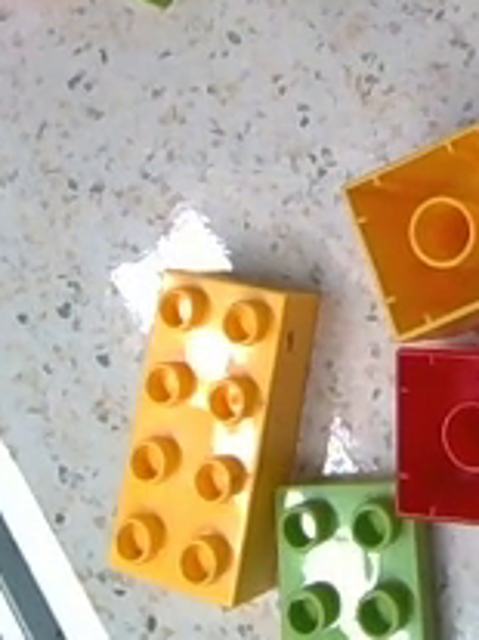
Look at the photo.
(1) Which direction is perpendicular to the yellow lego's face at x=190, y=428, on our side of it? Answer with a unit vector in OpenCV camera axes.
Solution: x=-0.42, y=0.00, z=-0.91
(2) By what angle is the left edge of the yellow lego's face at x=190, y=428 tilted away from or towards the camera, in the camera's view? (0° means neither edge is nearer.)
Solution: away from the camera by 27°
